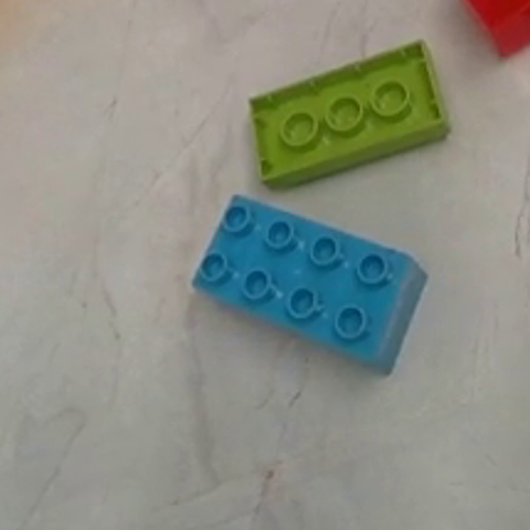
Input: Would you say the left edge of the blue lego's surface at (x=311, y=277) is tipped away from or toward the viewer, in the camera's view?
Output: Away from the viewer.
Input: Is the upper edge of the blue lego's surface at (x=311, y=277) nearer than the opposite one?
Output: No.
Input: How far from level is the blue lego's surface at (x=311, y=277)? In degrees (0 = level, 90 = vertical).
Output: 0 degrees.
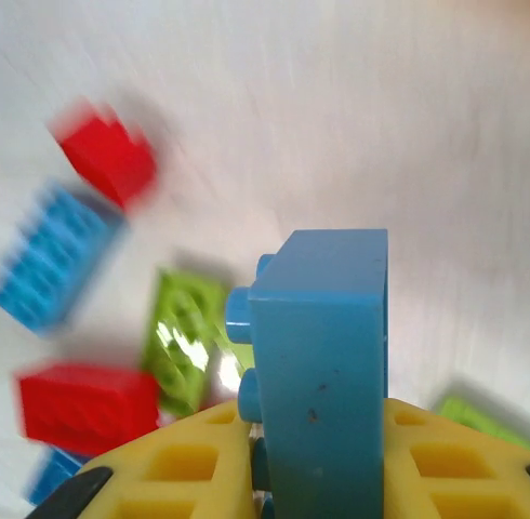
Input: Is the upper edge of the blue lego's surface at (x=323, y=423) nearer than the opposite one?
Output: Yes.
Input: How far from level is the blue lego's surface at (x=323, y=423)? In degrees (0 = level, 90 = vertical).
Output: 14 degrees.
